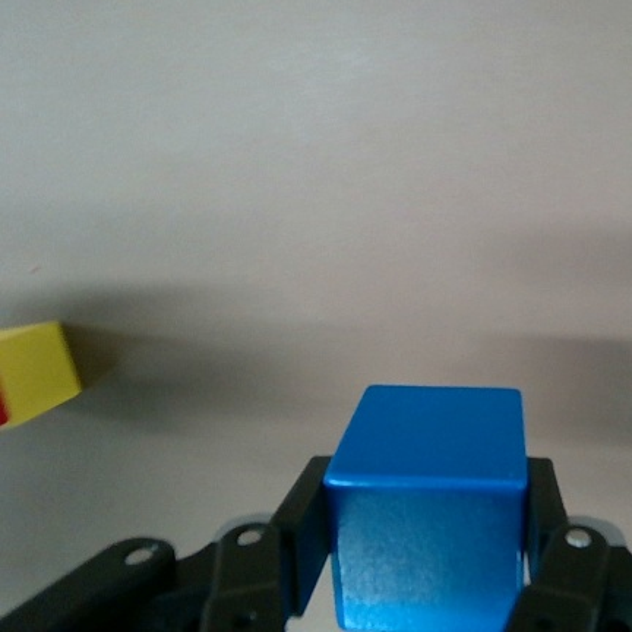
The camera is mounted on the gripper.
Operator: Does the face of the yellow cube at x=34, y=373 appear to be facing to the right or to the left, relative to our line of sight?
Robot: right
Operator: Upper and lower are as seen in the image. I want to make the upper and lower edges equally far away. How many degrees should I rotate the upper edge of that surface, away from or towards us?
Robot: turn it 6 deg towards us
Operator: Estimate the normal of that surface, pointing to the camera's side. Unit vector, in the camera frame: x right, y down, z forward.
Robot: x=0.92, y=-0.11, z=-0.38
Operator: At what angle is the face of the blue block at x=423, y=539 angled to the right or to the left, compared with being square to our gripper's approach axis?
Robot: 2 deg left
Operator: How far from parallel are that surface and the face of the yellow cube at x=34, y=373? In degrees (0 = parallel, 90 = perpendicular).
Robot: 87 deg
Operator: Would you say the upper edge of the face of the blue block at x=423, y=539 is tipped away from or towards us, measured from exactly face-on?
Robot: towards
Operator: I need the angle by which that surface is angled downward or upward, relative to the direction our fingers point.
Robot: 7 deg down
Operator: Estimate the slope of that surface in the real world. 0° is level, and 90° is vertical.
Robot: 5 deg
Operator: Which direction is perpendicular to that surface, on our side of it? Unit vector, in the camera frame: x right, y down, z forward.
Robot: x=-0.28, y=0.29, z=-0.92
